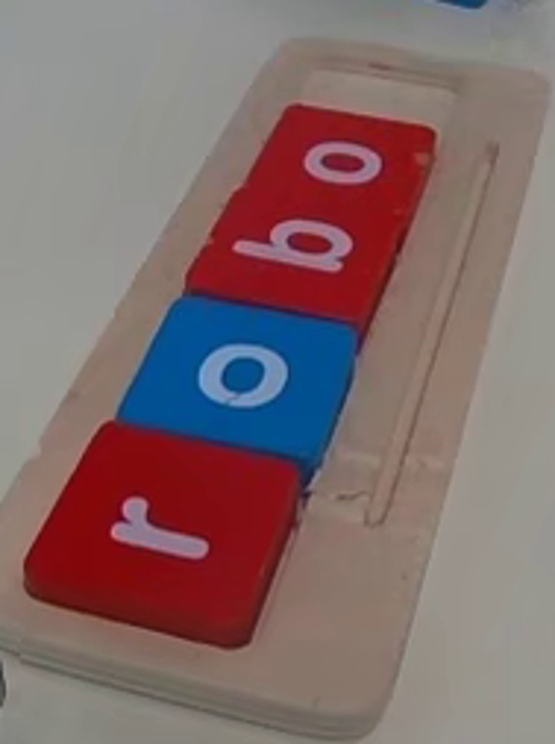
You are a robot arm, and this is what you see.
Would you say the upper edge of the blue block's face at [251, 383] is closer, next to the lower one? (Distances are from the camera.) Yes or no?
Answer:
no
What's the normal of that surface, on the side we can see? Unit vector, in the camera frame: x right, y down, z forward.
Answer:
x=0.02, y=-0.78, z=-0.63
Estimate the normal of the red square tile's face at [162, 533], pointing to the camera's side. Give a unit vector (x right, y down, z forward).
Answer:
x=0.01, y=-0.75, z=-0.66
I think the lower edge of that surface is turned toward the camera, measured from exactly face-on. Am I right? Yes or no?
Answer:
yes
